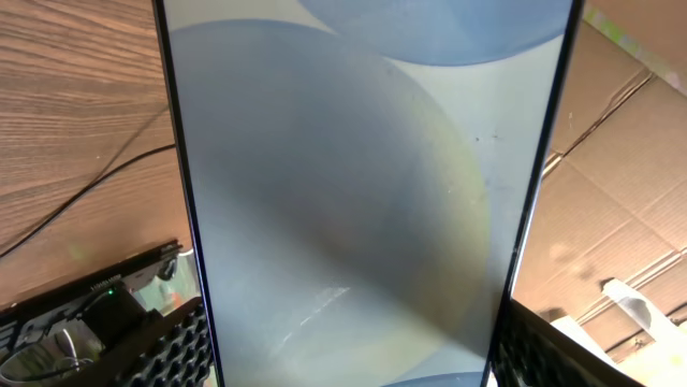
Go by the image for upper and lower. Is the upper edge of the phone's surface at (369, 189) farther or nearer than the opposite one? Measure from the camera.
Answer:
nearer
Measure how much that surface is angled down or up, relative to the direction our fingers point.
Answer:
up by 4°
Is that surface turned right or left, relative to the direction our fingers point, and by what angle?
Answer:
0°
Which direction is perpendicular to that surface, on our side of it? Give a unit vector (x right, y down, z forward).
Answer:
x=-0.01, y=0.37, z=-0.93
